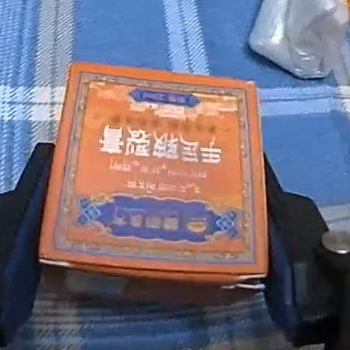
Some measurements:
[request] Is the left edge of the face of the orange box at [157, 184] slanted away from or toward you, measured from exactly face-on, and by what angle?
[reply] 6° toward.
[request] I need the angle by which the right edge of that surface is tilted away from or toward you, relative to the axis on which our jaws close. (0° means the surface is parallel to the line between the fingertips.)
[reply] 5° away.
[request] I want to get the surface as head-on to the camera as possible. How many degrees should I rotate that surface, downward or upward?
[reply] Turn it 19° down.
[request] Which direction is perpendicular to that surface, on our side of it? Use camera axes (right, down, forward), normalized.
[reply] (0.14, -0.34, -0.93)
